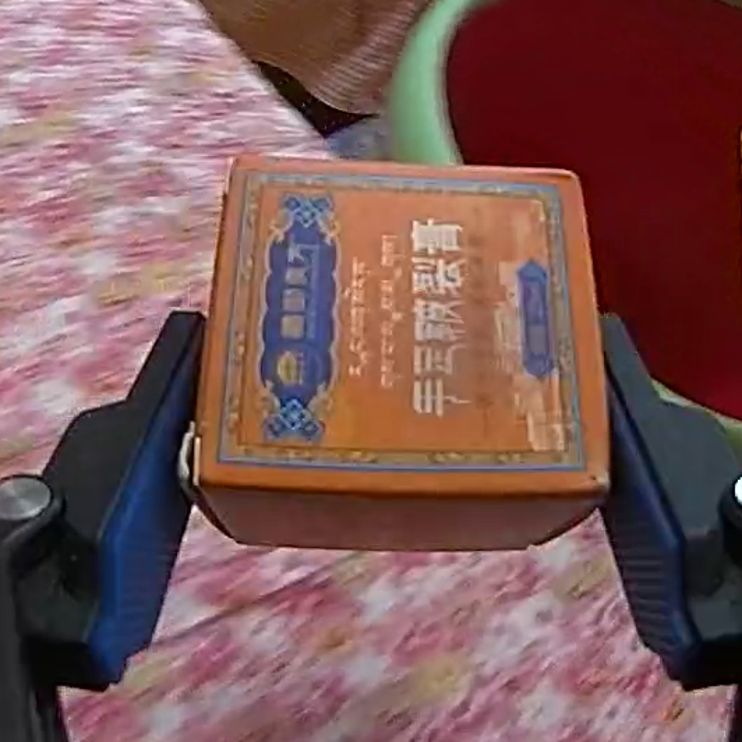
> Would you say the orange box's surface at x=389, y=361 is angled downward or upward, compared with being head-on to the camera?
upward
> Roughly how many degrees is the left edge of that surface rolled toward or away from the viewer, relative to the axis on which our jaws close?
2° toward the viewer
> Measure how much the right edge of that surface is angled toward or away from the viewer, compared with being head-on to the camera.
2° away from the viewer
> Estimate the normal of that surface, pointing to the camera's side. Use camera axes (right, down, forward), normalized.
(0.01, -0.31, -0.95)
